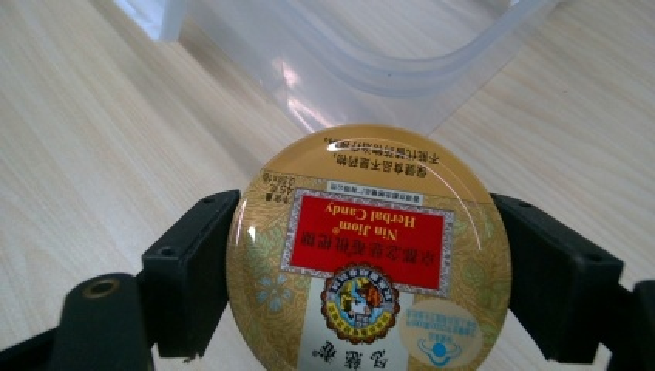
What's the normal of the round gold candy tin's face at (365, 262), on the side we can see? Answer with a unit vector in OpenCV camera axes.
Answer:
(-0.02, -0.20, -0.98)
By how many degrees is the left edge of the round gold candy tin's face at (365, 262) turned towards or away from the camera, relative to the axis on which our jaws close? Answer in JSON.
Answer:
{"direction": "away", "degrees": 2}
